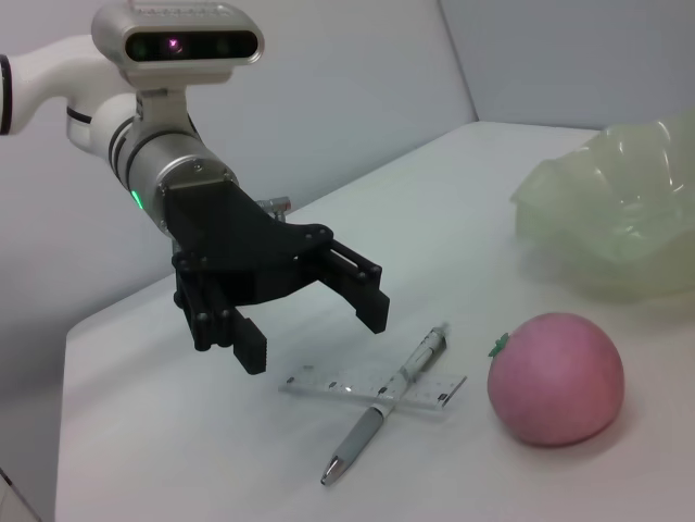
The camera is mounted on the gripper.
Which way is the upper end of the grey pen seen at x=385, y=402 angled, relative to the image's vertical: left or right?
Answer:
right
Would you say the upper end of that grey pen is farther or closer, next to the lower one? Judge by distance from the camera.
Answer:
farther
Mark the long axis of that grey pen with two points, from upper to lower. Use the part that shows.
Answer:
x=445, y=324 and x=323, y=484
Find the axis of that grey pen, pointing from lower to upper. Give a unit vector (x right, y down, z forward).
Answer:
[0.56, -0.54, 0.63]
